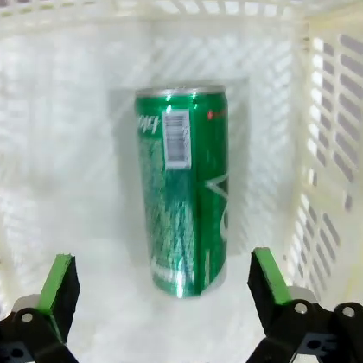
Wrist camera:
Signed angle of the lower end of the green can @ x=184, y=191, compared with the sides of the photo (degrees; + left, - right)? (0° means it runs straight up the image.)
-3
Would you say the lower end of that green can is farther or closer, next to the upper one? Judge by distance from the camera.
farther
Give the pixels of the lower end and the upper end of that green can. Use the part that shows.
x=188, y=296 and x=178, y=87
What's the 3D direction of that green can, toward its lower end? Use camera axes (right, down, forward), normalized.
(0.05, 0.93, 0.37)
